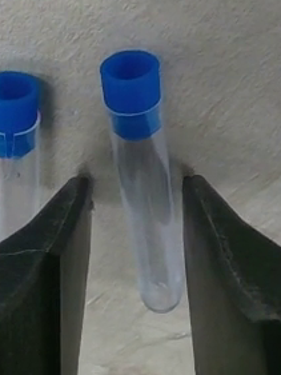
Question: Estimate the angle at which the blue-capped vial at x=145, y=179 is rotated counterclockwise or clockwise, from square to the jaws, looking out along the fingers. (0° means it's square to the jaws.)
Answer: Counterclockwise by 6°.

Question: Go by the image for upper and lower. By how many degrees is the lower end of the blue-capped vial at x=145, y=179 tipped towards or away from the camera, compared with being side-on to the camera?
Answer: Away by 52°.

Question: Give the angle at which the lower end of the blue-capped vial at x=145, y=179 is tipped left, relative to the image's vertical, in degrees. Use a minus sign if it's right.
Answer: -9

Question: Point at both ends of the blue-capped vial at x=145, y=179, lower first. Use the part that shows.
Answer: x=166, y=311 and x=125, y=51

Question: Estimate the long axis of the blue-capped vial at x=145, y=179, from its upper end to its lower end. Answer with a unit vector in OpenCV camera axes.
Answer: x=0.11, y=0.64, z=0.76

